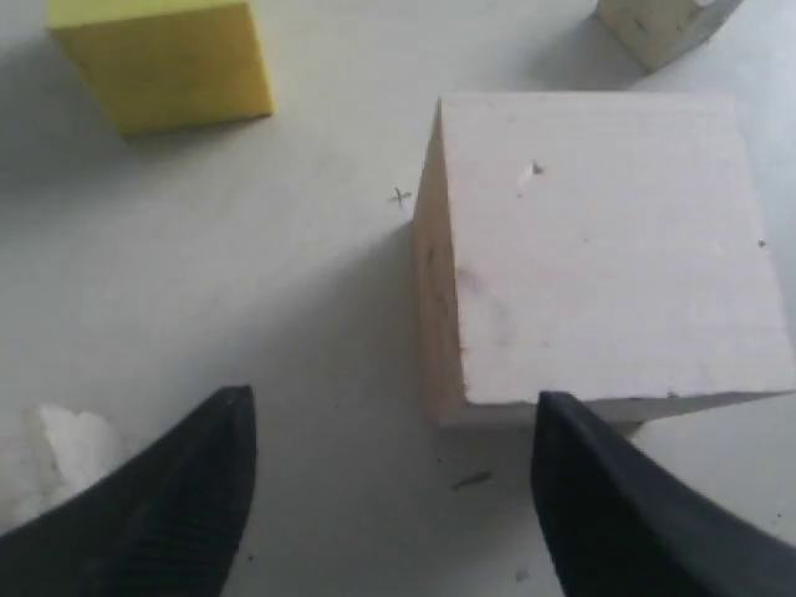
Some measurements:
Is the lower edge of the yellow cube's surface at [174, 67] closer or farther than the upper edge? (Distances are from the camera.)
Farther.

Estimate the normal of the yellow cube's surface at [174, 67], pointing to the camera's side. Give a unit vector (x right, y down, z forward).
[0.24, 0.94, -0.26]

